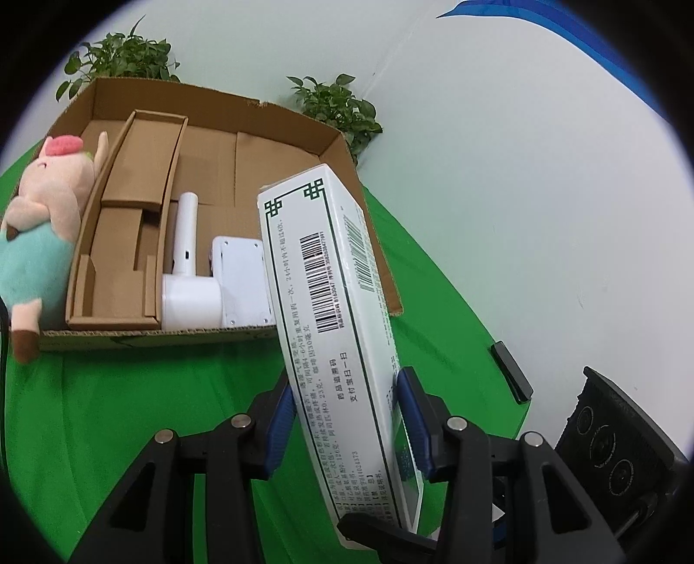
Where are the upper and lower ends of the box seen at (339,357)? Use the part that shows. (298,169) and (387,539)
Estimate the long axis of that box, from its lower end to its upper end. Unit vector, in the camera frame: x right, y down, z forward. [-0.23, -0.96, 0.19]
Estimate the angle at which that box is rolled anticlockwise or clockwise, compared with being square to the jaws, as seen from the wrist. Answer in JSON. {"direction": "anticlockwise", "degrees": 15}
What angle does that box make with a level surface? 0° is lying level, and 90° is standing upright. 26°.
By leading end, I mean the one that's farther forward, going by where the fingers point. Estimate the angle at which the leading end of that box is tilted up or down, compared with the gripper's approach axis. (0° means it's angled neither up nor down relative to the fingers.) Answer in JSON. {"direction": "up", "degrees": 68}
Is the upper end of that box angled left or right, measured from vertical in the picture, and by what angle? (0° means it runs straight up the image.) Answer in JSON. {"direction": "left", "degrees": 14}
